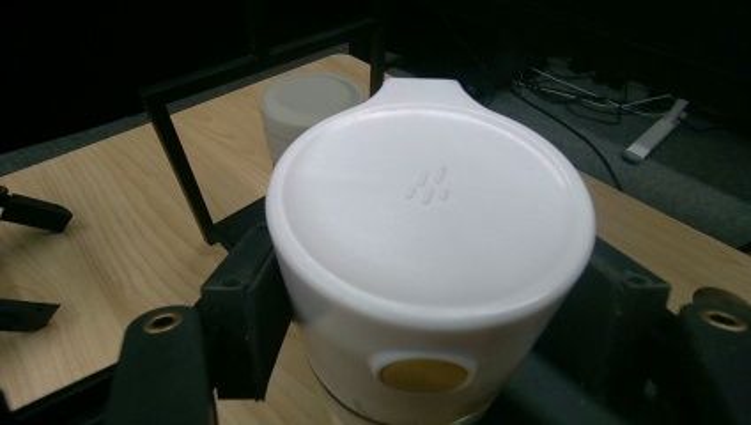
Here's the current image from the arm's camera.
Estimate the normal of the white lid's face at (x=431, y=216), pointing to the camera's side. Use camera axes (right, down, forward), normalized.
x=-0.01, y=-0.62, z=-0.78
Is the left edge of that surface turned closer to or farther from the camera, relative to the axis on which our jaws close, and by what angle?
Farther from the camera by 1 degree.
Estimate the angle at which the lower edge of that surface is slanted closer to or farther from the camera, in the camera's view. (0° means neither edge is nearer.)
Closer to the camera by 38 degrees.
